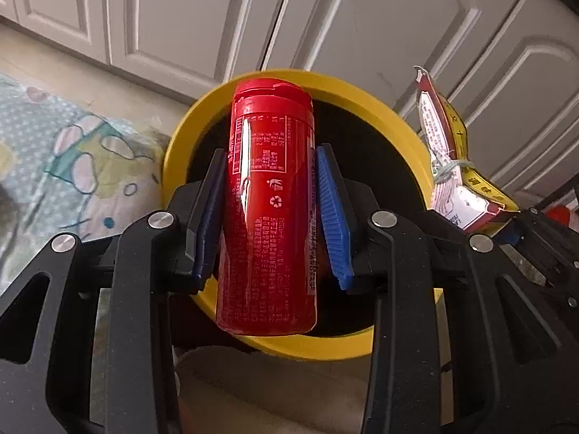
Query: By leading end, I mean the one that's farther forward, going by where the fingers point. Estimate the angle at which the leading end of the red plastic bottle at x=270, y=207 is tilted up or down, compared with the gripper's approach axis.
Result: 39 degrees up
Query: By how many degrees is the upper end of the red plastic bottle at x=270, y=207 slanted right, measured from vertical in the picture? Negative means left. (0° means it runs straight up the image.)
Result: 0
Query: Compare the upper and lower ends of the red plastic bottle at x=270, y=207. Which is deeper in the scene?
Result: the upper end
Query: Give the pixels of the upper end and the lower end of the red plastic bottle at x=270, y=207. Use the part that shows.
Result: x=270, y=77 and x=270, y=335
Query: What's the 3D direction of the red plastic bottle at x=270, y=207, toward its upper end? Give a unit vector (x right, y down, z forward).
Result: [-0.02, -0.98, 0.20]
